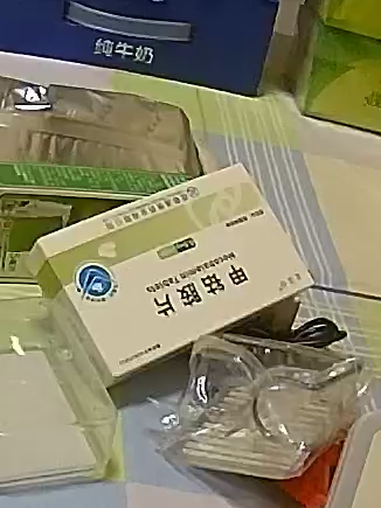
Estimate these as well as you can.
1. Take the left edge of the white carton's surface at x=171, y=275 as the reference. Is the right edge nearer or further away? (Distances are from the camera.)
further away
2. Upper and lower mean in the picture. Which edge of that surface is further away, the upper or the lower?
the upper edge
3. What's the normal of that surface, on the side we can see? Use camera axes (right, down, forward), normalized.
x=0.37, y=-0.41, z=-0.84
